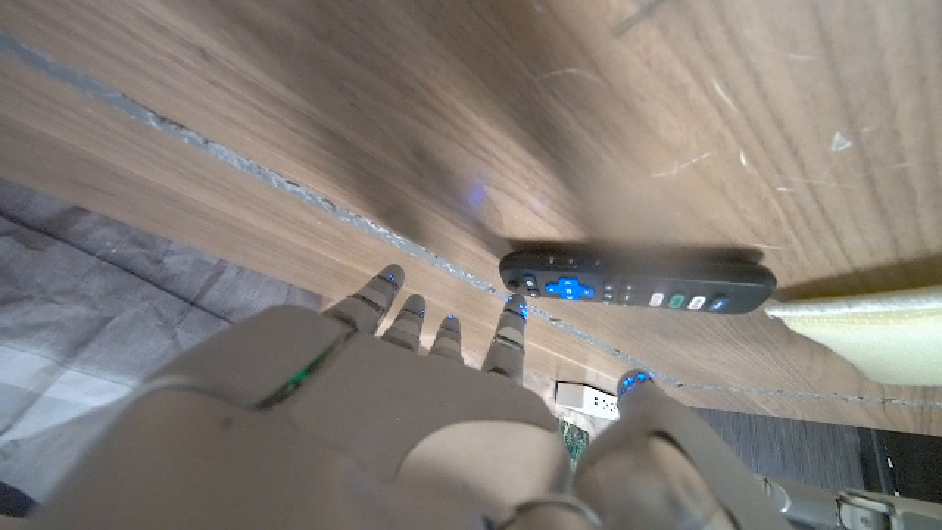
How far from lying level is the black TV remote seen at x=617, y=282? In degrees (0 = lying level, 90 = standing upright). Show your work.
Ends: right x=774, y=296; left x=500, y=271
Axis, left to right (right, down, forward): (0.91, 0.07, -0.41)
Up: (-0.20, 0.90, -0.38)
Result: 2 degrees
